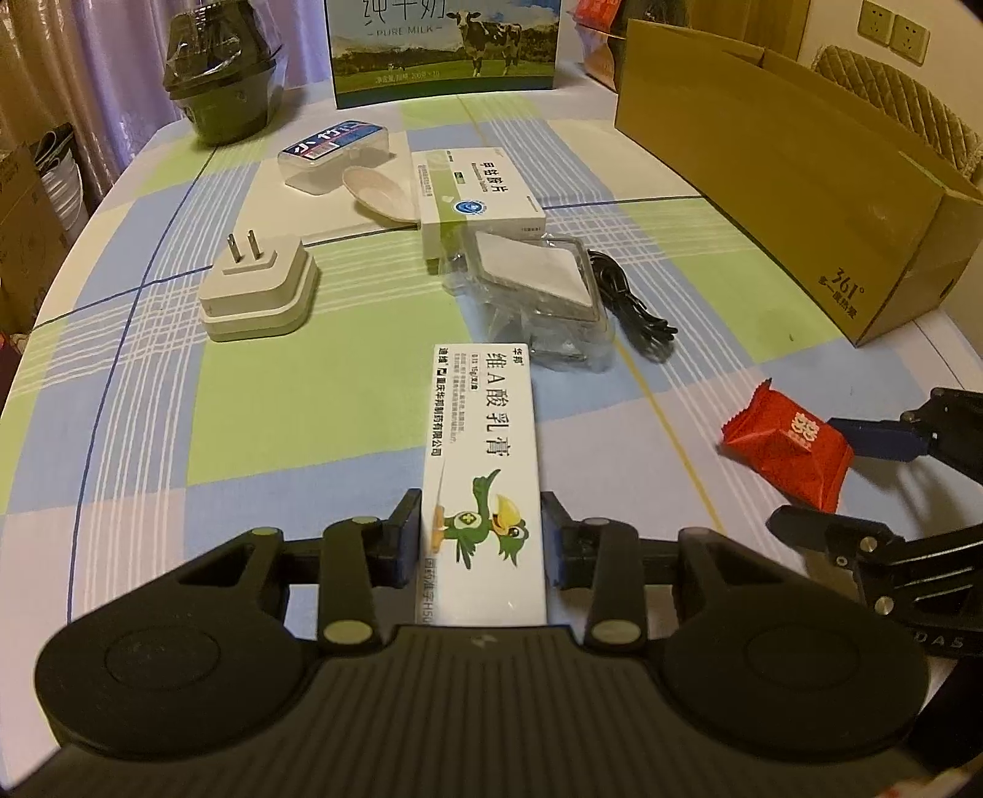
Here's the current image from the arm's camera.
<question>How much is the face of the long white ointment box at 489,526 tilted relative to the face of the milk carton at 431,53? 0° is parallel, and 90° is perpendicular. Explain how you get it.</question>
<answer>Normal (right, down, forward): [0.02, -0.59, -0.81]
Other normal: [0.29, 0.79, -0.54]
Result: 89 degrees</answer>
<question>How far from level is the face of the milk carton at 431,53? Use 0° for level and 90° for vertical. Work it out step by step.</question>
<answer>Normal (right, down, forward): [0.29, 0.79, -0.54]
Up: [0.03, -0.58, -0.81]
Result: 90 degrees</answer>
